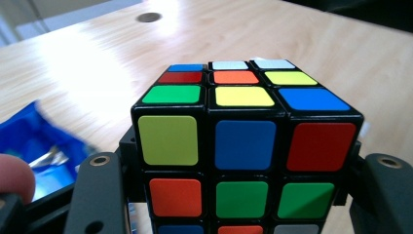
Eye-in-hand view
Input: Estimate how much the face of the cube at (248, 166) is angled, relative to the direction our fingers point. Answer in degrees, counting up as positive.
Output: -5
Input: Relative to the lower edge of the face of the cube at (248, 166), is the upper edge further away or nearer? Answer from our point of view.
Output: nearer
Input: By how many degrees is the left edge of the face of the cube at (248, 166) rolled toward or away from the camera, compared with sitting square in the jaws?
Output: away by 3 degrees
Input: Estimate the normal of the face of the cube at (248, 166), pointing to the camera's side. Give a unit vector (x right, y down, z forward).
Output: x=-0.04, y=0.39, z=-0.92
